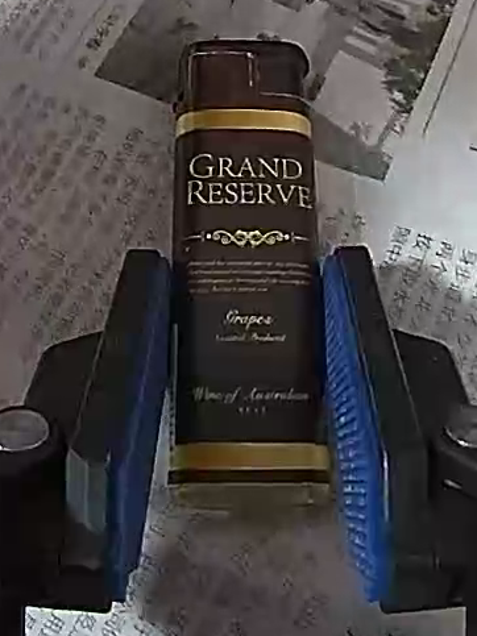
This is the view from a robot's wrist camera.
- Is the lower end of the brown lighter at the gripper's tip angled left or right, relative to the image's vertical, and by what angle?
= Left by 1 deg
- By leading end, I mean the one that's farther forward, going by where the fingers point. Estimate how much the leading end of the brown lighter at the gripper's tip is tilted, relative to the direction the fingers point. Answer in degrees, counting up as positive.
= 43
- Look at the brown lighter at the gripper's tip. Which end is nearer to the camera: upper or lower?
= Lower
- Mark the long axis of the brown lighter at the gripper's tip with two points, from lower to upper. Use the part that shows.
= (240, 499) and (248, 39)
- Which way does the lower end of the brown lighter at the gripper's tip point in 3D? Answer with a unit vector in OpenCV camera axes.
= [-0.02, 0.97, -0.25]
